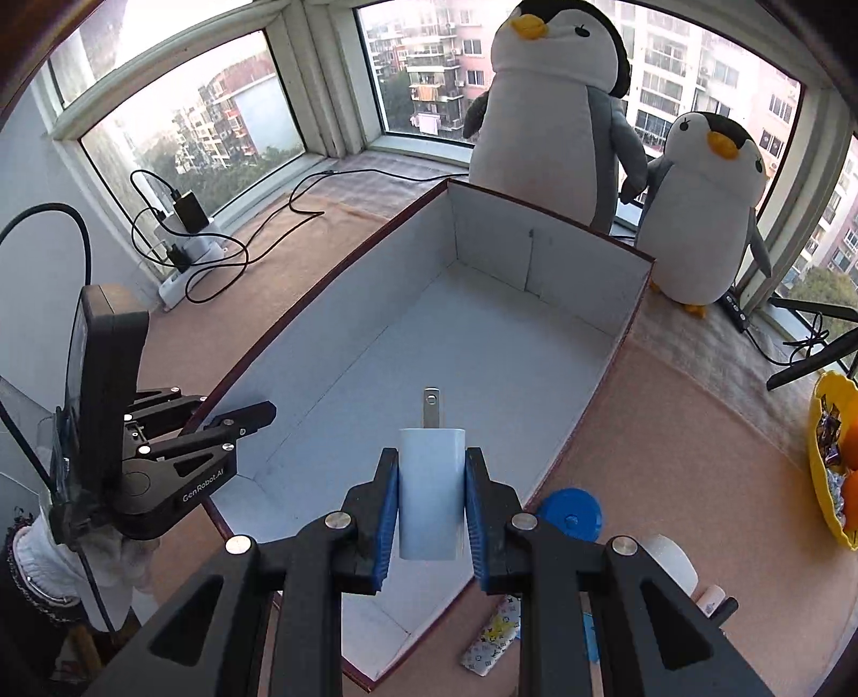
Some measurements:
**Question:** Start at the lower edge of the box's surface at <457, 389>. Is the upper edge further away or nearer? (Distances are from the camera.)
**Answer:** Further away

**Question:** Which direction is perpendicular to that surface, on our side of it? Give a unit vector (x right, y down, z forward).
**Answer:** x=-0.12, y=-0.53, z=-0.84

